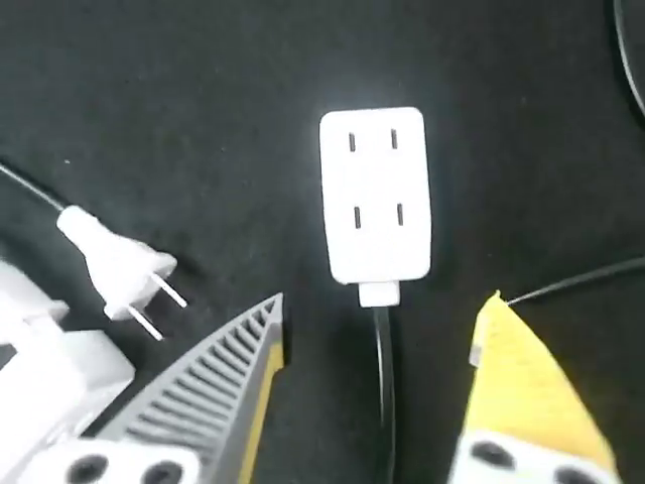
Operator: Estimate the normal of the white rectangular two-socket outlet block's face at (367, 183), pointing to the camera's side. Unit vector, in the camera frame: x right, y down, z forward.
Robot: [0.00, 0.00, -1.00]
